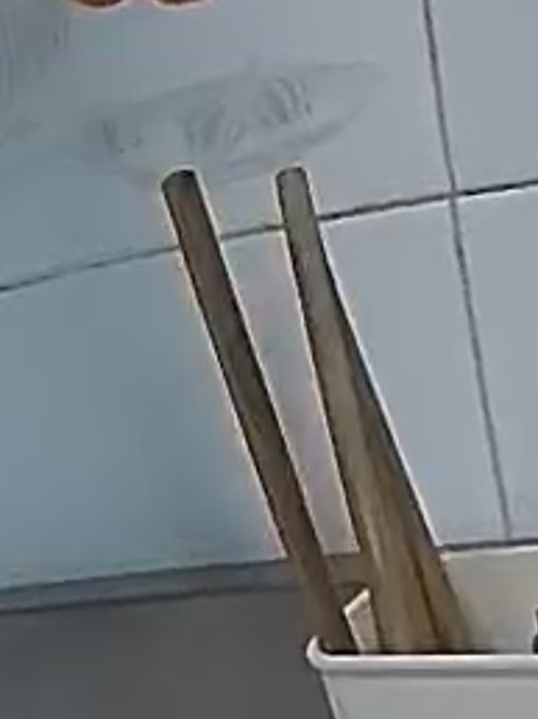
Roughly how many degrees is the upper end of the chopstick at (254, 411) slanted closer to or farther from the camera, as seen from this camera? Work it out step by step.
Ends: upper (175, 170); lower (341, 650)
Axis, lower to upper (right, down, forward): [-0.33, -0.92, -0.21]
Result: 14° closer to the camera.
